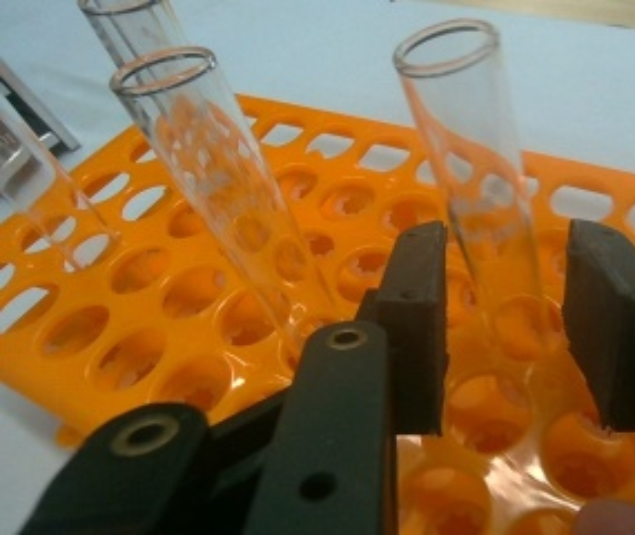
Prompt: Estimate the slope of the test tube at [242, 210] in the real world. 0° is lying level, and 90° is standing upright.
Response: 88 degrees

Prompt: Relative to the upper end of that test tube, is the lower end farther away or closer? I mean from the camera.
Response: farther away

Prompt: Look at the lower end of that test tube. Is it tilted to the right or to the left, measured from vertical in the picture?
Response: right

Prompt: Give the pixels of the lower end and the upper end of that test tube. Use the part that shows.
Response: [321, 339] and [148, 54]

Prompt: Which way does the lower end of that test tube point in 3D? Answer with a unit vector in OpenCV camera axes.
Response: (0.30, 0.62, 0.73)

